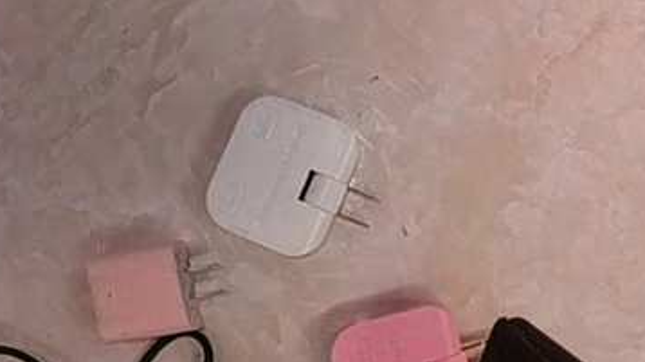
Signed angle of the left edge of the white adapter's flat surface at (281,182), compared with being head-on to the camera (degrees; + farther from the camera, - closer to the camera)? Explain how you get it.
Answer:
Normal (right, down, forward): (-0.05, -0.08, -1.00)
Result: 7
